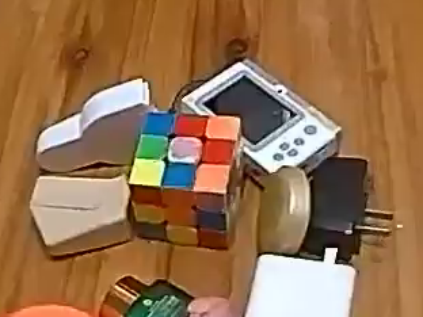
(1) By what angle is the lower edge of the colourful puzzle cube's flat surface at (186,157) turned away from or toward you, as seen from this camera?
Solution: toward me by 39°
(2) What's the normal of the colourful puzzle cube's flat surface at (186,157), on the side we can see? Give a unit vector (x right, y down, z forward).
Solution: [-0.08, -0.63, -0.78]
